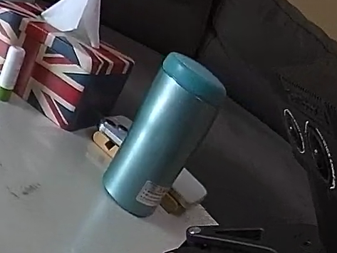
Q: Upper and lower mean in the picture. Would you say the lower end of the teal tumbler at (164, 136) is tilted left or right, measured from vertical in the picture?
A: left
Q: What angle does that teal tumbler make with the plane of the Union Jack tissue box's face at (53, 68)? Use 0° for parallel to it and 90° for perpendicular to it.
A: 0 deg
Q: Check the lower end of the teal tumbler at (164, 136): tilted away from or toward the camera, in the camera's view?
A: away
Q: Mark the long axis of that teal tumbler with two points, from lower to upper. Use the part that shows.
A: (122, 207) and (201, 64)
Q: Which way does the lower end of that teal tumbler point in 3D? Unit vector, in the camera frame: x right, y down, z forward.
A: x=-0.50, y=0.81, z=0.30
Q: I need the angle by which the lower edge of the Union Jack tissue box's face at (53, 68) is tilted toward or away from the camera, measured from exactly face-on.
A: 5 deg away
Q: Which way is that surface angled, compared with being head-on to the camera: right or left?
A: left
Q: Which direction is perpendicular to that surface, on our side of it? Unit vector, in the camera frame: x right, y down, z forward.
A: x=-0.34, y=0.13, z=-0.93
